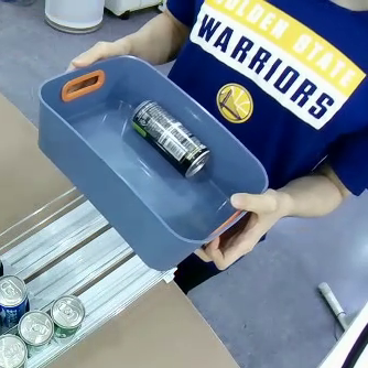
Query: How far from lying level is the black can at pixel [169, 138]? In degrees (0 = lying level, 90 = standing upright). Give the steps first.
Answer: Ends: right [201, 168]; left [135, 109]
Axis, left to right (right, down, forward): (0.69, 0.68, -0.25)
Up: (0.34, -0.55, -0.76)
Result: 3 degrees
